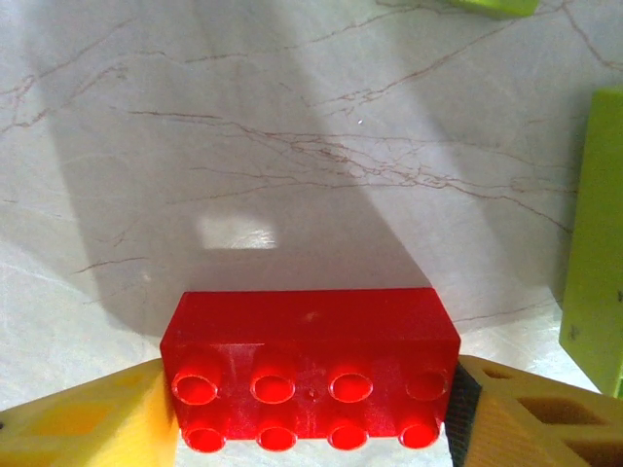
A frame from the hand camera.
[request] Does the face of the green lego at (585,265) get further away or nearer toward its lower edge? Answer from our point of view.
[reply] further away
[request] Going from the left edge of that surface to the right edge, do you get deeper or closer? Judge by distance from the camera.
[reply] closer
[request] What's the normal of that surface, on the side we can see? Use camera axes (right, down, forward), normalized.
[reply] (-0.98, 0.16, 0.07)
